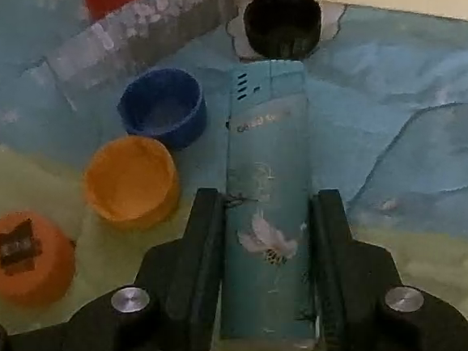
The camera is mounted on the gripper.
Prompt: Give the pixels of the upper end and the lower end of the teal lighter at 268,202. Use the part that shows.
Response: 269,59 and 268,344

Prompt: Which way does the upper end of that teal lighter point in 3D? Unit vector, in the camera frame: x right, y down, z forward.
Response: (0.04, -0.85, 0.53)

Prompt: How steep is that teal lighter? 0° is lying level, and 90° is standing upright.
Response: 3°

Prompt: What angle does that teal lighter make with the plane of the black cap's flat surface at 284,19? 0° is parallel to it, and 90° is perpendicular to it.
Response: 12°

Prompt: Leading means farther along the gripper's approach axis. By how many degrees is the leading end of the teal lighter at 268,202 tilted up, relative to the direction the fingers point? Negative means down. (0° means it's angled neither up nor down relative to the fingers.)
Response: 32

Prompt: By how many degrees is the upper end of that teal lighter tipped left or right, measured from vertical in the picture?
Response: 0°

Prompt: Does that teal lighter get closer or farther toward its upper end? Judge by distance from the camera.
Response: farther

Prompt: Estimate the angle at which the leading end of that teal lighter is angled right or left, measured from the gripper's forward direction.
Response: 0°

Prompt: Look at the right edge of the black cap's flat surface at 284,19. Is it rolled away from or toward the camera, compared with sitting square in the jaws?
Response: toward the camera

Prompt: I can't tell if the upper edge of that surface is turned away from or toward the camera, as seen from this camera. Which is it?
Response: away from the camera

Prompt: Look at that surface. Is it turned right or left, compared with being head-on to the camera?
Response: left

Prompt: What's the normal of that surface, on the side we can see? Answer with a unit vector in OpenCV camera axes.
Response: (-0.20, -0.34, -0.92)

